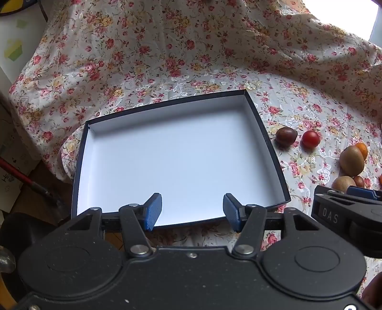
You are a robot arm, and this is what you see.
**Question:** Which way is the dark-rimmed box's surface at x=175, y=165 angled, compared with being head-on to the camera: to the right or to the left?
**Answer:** Left

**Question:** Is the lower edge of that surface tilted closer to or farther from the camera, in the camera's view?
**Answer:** Closer

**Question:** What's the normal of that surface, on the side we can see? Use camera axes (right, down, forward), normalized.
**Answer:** x=-0.10, y=-0.48, z=-0.87

